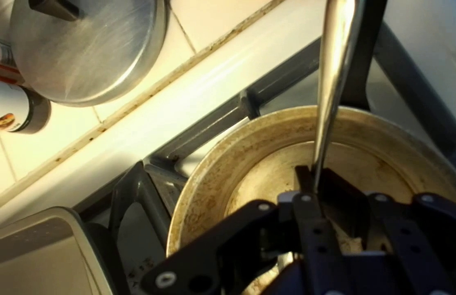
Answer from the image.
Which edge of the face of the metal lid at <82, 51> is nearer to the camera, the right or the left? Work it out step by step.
Normal (right, down, forward): x=-0.34, y=-0.02, z=-0.94
Result: right
